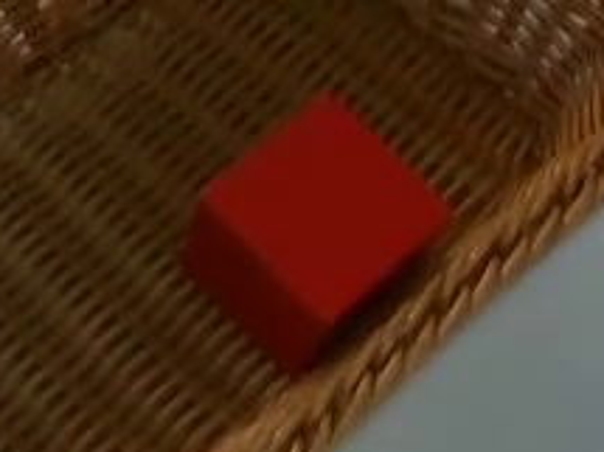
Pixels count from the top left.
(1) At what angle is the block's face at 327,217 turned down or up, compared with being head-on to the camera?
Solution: Up by 29°
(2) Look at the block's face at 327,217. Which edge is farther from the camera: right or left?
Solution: The right edge
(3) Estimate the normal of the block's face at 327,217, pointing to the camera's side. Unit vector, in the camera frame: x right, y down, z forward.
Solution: [0.13, -0.48, -0.87]
